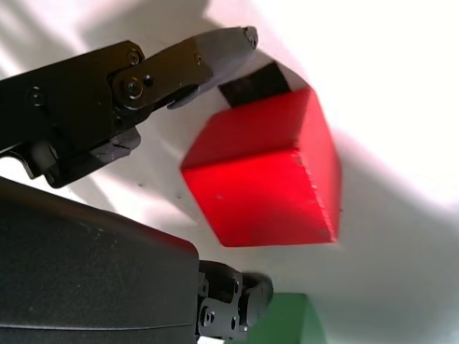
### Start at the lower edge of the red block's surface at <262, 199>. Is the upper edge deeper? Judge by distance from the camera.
no

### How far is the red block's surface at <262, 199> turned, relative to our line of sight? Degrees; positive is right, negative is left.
-14

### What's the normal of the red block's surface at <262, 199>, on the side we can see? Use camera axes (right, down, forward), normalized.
[-0.24, 0.61, -0.75]

